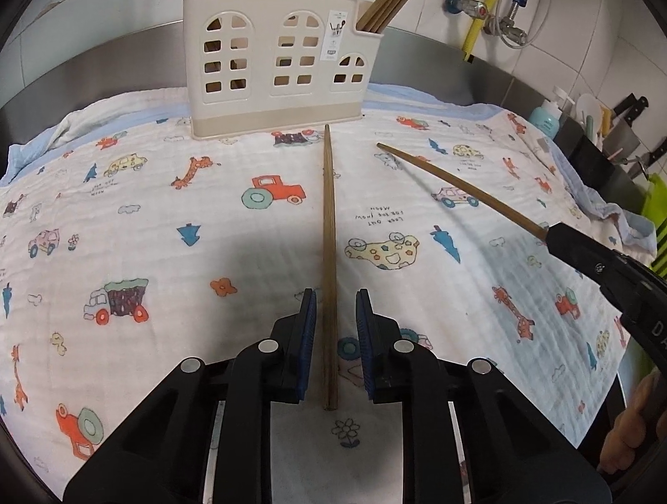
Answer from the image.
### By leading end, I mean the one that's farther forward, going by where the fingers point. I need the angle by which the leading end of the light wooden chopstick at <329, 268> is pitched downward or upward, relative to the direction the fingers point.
37° upward

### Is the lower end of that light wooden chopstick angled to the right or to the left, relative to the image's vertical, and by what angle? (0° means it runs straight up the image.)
1° to the right

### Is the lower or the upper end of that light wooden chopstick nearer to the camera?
the lower end

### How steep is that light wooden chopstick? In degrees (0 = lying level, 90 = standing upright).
1°

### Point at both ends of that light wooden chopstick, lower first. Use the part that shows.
<331, 410> and <328, 124>

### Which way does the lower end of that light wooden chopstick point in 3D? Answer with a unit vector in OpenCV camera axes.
[0.02, 0.84, -0.55]

